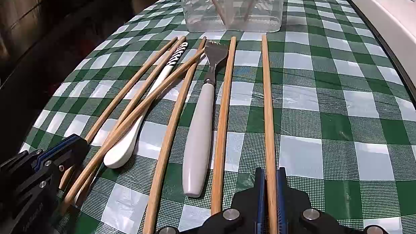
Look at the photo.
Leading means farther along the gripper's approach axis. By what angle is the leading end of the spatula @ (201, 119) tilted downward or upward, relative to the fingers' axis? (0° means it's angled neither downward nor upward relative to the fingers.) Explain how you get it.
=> Ends: upper (218, 43); lower (191, 197)
Axis, lower to upper (right, down, forward): x=0.12, y=-0.74, z=0.66
Fingers: x=0.28, y=-0.22, z=0.94
Result: 35 deg upward
